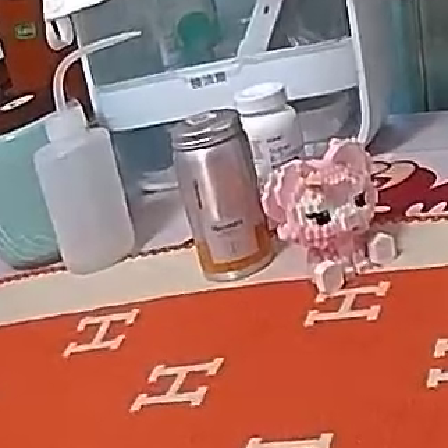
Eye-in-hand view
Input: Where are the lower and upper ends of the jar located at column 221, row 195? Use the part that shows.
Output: column 241, row 276 and column 202, row 113
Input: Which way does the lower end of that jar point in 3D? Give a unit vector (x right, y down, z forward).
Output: [0.25, 0.92, 0.30]
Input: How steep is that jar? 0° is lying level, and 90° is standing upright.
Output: 85 degrees
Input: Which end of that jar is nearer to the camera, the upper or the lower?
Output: The upper end
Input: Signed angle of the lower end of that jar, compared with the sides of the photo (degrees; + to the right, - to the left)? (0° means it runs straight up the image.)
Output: 13
